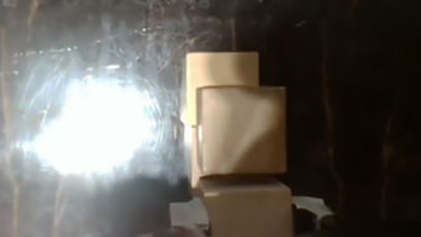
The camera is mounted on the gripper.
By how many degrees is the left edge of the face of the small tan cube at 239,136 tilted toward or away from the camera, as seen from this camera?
7 degrees toward the camera

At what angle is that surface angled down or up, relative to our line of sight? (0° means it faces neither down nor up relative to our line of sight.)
3 degrees down

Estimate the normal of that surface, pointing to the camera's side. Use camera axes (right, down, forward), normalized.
x=0.08, y=0.02, z=-1.00

